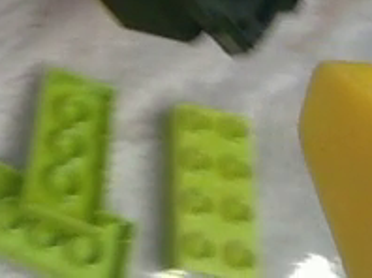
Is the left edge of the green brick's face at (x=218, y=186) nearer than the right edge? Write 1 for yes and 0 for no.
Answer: 1
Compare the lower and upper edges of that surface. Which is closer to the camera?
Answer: lower
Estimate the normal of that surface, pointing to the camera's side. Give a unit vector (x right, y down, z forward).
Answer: x=0.36, y=-0.24, z=-0.90
